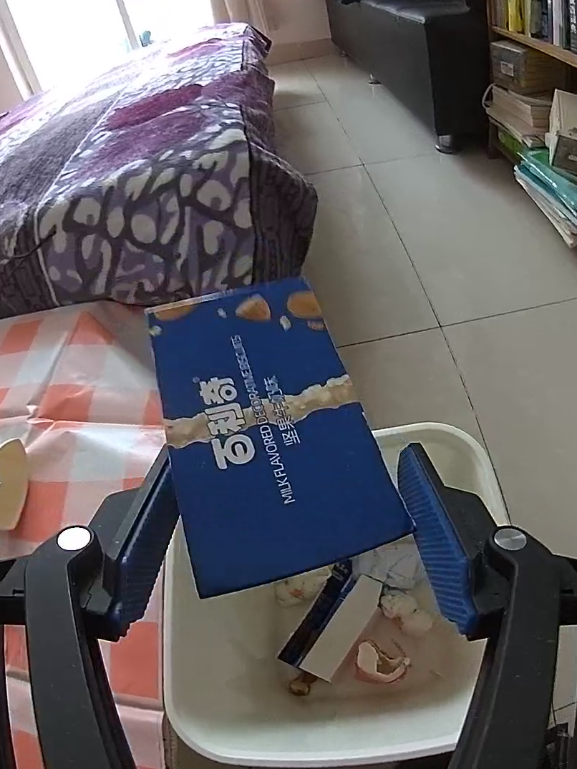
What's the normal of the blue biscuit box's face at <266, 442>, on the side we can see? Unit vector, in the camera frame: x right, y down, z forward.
[0.03, -0.47, -0.88]

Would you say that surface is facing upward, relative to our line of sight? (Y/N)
Y

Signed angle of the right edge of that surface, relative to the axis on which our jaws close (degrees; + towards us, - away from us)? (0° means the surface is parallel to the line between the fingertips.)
-2

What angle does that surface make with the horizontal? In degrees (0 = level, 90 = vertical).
15 degrees

